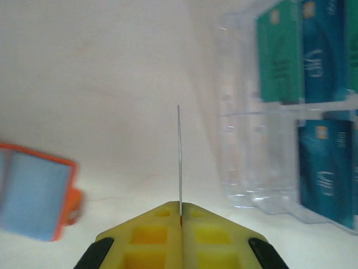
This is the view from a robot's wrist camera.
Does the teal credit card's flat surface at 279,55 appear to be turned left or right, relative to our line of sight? left
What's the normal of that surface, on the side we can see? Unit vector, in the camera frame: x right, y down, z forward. [-0.95, 0.13, -0.29]
